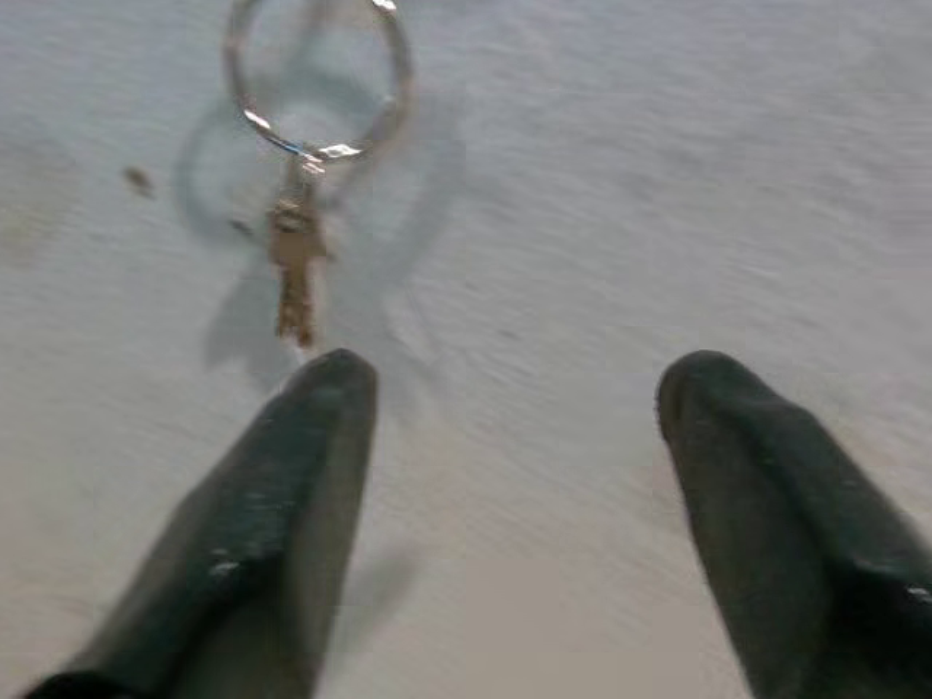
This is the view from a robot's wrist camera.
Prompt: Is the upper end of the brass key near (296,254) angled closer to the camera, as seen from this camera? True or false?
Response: True.

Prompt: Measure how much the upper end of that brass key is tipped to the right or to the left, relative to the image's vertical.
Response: Right by 1 degree.

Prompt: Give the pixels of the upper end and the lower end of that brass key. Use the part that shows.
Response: (298,156) and (294,347)

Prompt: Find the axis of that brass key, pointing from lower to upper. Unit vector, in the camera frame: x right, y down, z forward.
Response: (0.12, -0.92, -0.38)

